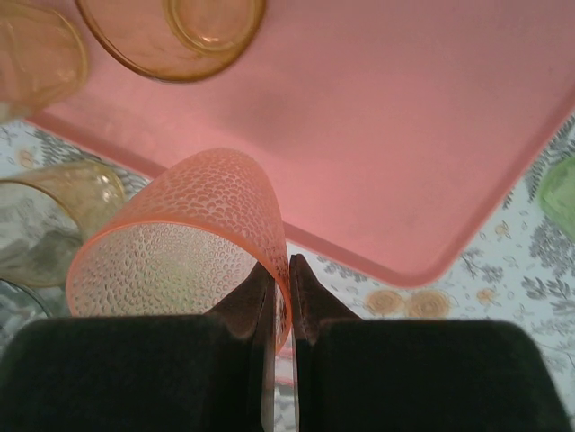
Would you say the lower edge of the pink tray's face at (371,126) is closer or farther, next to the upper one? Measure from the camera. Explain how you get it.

Normal (right, down, forward): (-0.02, 0.41, -0.91)
Result: Farther.

